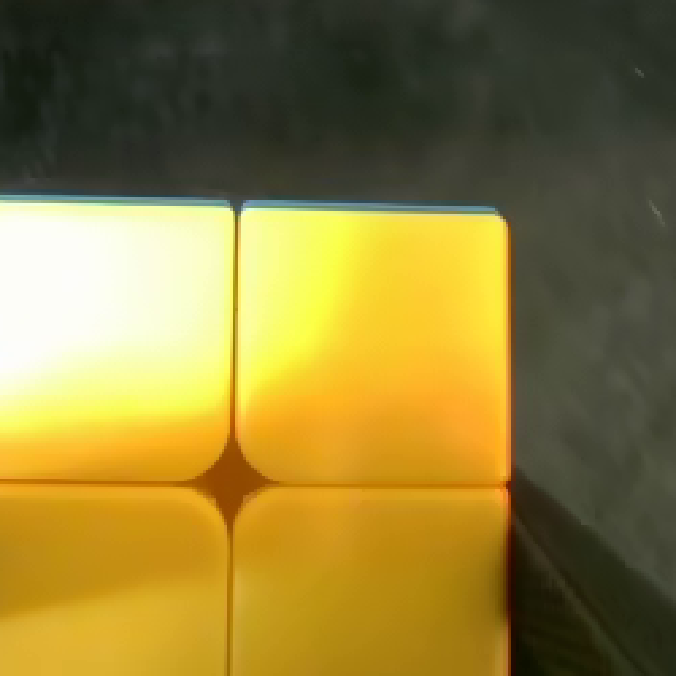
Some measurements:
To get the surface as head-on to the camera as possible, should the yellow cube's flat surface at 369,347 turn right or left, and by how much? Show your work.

Normal (right, down, forward): [0.16, 0.02, -0.99]
Result: turn it 11 degrees left

